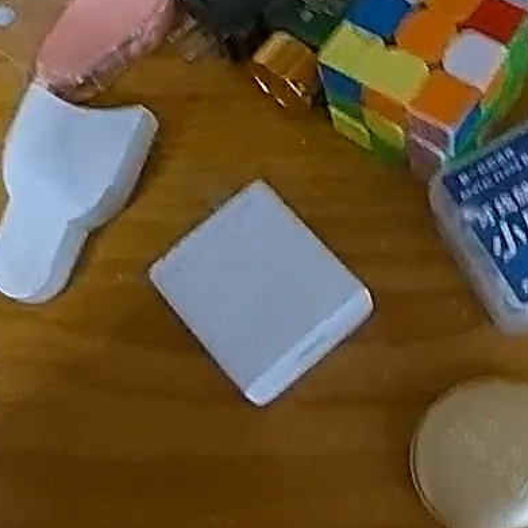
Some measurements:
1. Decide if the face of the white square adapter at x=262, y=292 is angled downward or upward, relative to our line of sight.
upward
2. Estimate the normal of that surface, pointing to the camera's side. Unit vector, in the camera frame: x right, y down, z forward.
x=-0.18, y=-0.29, z=-0.94
